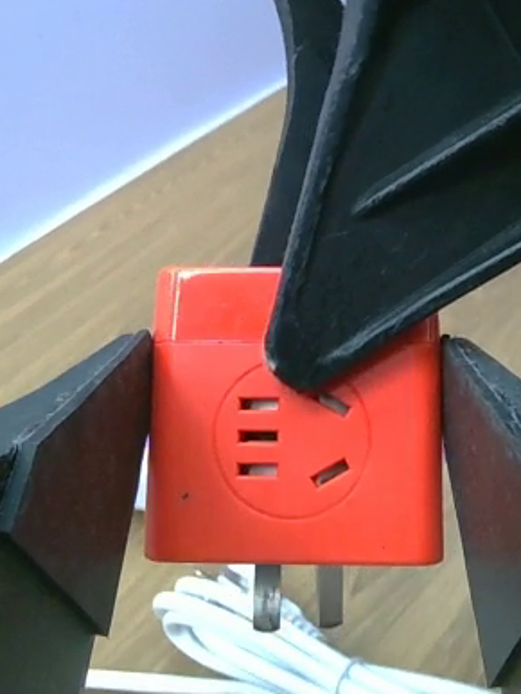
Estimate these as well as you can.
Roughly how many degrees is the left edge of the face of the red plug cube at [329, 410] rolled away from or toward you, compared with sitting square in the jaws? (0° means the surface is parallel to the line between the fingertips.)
Away by 1 deg.
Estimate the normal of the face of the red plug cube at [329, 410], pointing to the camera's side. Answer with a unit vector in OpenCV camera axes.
[-0.11, -0.08, -0.99]
